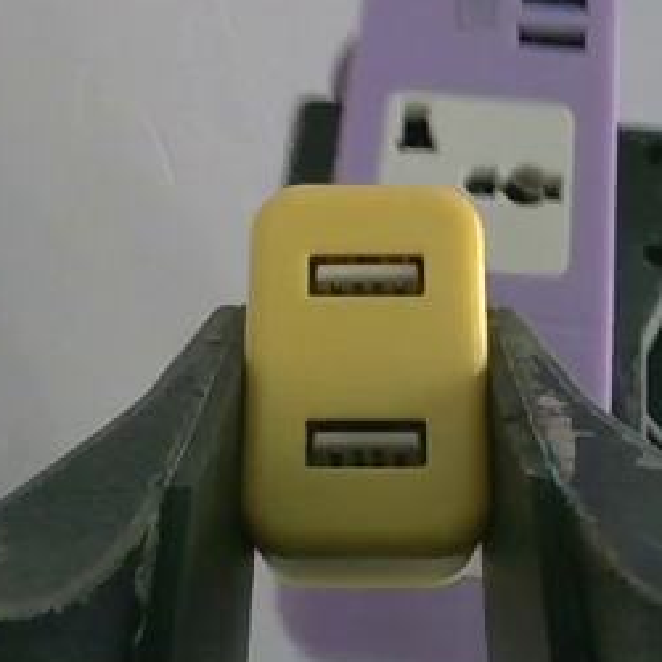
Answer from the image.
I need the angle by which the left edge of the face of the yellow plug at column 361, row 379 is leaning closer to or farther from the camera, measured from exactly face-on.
1 degree farther

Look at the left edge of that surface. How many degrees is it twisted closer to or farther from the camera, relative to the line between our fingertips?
0 degrees

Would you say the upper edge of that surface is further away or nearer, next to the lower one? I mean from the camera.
further away

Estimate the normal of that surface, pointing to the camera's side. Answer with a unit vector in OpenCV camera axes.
x=-0.04, y=-0.25, z=-0.97

